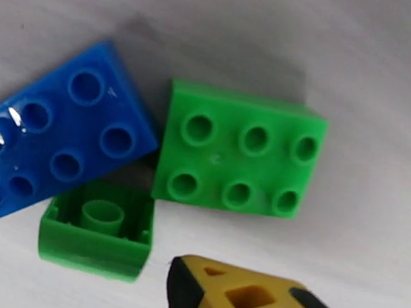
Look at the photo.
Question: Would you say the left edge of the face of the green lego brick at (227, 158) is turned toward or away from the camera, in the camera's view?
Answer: toward the camera

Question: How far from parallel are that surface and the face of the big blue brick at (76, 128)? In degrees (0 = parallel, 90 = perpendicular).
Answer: 5°

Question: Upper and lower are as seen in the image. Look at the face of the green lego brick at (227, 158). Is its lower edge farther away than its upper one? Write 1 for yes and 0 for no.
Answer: 1

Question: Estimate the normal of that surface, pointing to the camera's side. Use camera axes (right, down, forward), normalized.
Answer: (0.11, 0.37, -0.92)

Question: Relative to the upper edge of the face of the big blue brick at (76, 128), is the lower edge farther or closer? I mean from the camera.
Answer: farther

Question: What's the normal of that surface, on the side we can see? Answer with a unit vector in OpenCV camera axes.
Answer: (0.12, 0.30, -0.95)

